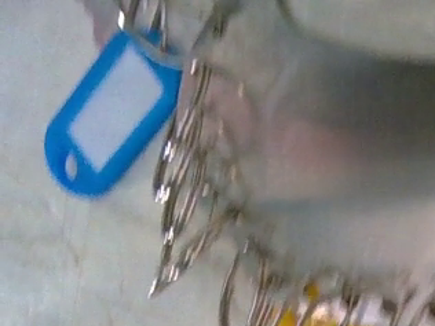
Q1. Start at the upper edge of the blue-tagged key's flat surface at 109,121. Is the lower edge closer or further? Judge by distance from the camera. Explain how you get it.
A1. Normal (right, down, forward): (-0.63, -0.13, -0.77)
Result: Closer

